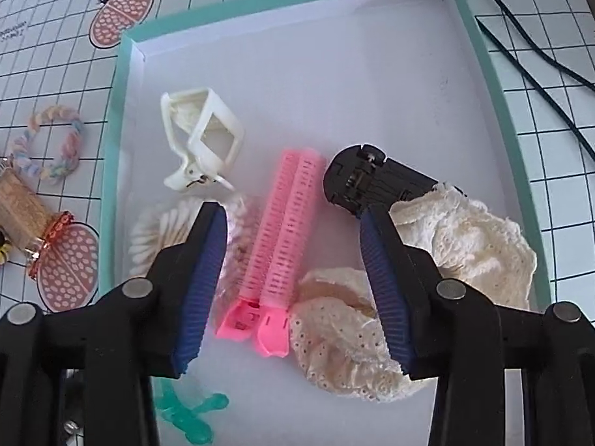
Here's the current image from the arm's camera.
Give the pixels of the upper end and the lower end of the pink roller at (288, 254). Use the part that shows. (312, 151) and (263, 356)
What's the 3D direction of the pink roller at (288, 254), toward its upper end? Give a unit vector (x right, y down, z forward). x=0.22, y=-0.97, z=0.14
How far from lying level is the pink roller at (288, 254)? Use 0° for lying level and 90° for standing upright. 1 deg
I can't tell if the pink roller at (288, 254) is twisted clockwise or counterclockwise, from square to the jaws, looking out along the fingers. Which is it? clockwise
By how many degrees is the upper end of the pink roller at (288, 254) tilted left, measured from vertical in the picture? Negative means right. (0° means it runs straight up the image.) -14
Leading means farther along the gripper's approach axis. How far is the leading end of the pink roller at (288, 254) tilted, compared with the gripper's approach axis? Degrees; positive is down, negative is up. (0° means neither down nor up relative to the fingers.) -51
